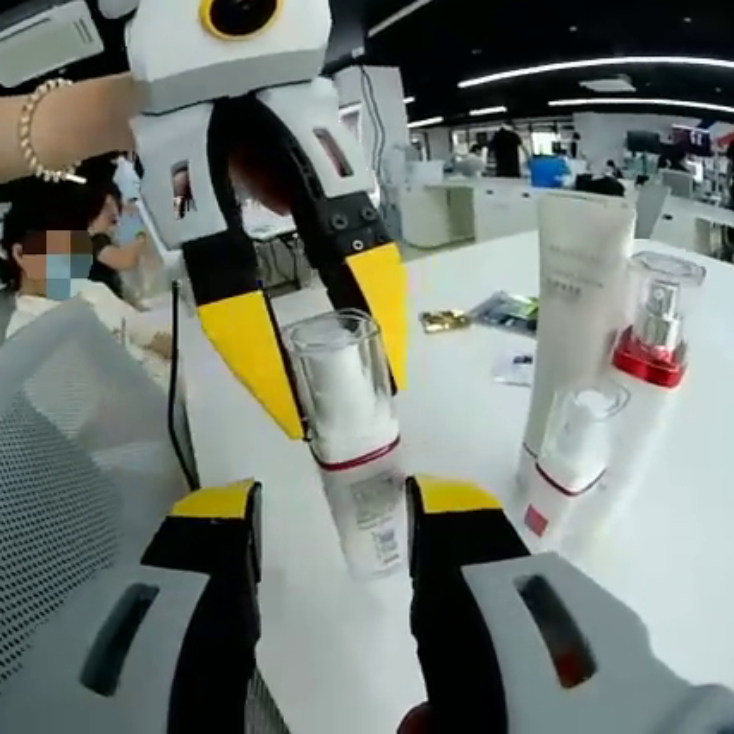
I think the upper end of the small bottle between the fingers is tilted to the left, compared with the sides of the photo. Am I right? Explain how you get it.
Ends: upper (328, 313); lower (381, 575)
Result: yes
